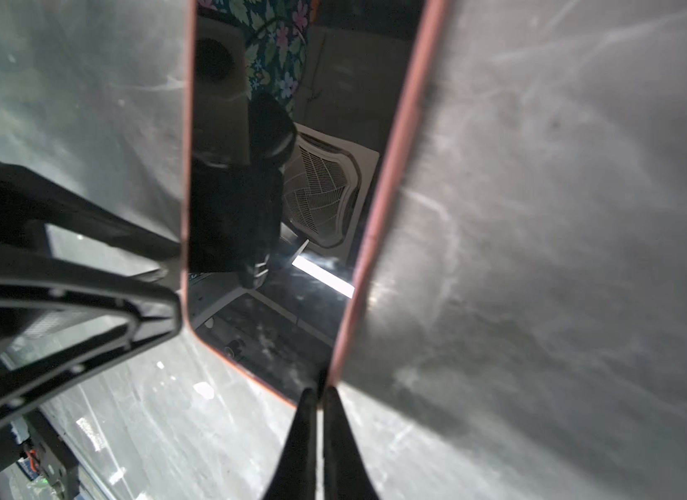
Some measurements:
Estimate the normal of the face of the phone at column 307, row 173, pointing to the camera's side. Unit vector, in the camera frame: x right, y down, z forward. x=-0.37, y=0.25, z=-0.89
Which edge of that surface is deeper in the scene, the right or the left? Left.
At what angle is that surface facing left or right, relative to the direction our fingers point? Left by 29°.
